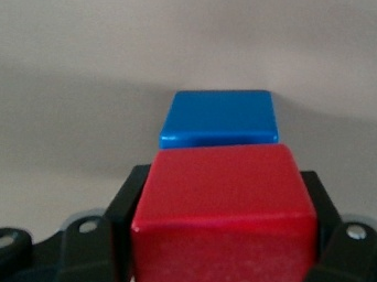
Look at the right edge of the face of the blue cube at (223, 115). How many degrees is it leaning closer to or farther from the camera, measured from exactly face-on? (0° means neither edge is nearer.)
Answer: 3 deg closer
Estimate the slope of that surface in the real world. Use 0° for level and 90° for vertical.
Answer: 88 deg
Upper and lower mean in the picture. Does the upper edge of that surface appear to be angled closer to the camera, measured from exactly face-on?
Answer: no
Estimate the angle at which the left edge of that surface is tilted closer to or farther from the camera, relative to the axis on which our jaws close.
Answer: 1 deg closer
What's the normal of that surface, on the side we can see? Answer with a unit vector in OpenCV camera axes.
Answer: [-0.05, -0.87, -0.49]
